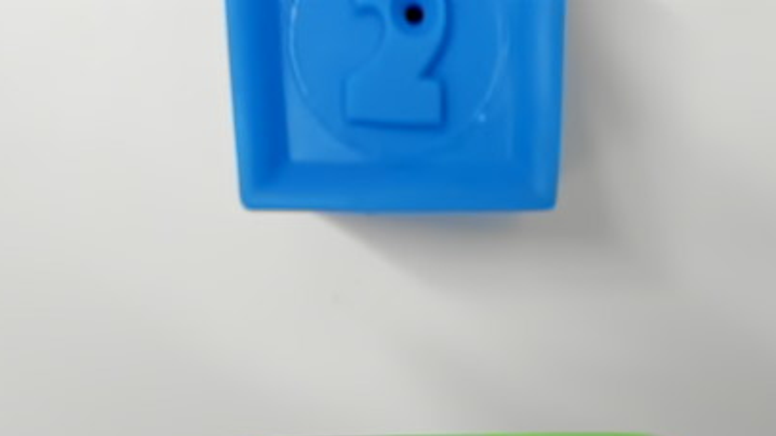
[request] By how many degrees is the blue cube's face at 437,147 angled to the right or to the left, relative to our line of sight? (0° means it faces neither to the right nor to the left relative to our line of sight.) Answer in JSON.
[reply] {"direction": "left", "degrees": 2}
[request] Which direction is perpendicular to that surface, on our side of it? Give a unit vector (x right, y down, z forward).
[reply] x=-0.08, y=0.07, z=-0.99
